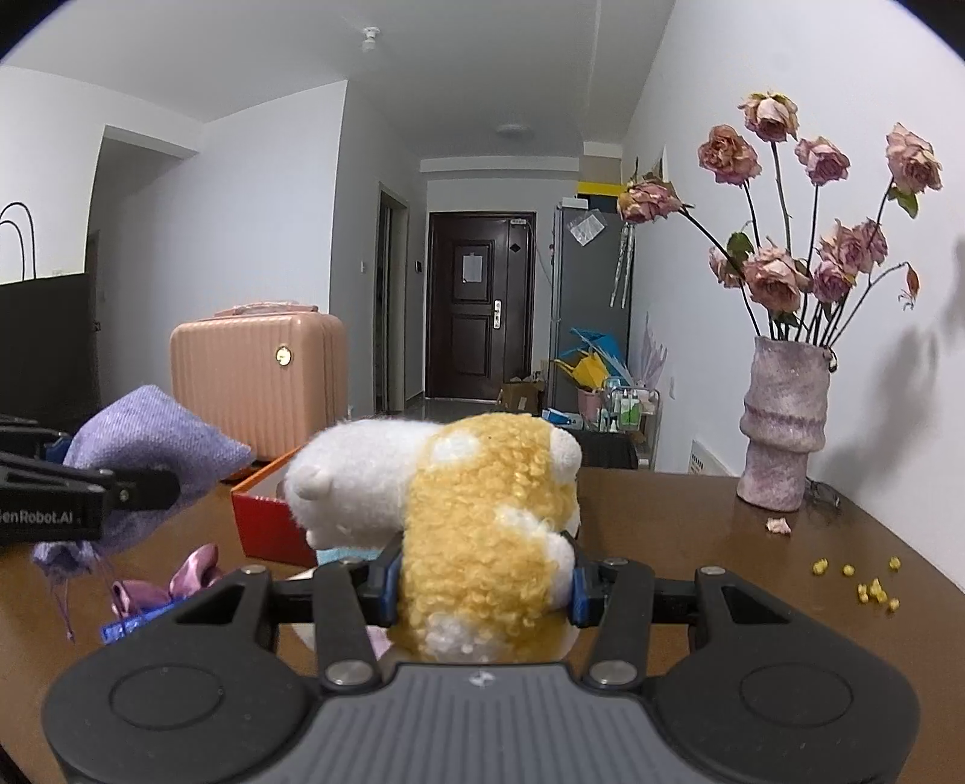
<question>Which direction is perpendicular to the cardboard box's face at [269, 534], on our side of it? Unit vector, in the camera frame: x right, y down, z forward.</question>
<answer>x=-0.10, y=0.22, z=-0.97</answer>
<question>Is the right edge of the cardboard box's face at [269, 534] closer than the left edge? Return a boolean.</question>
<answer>true</answer>
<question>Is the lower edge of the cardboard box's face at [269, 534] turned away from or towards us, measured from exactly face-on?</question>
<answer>away</answer>
